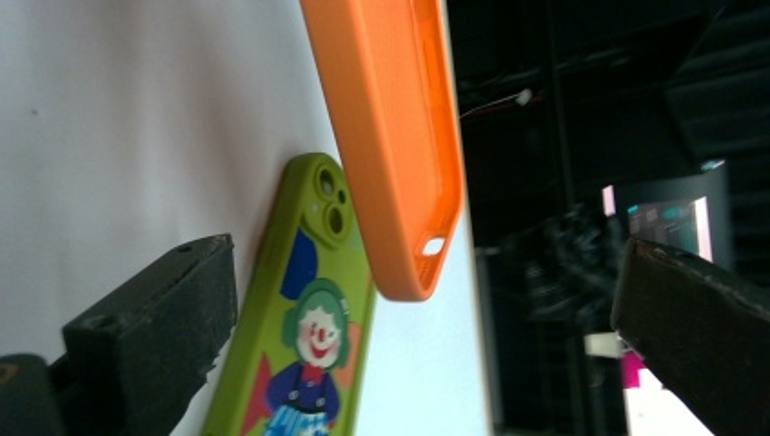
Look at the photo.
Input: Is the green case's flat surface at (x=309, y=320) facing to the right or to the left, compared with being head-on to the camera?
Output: To the right
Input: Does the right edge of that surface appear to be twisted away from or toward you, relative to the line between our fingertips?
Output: Away from me
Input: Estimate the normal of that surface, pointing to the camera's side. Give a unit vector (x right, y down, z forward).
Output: x=0.88, y=-0.11, z=-0.46
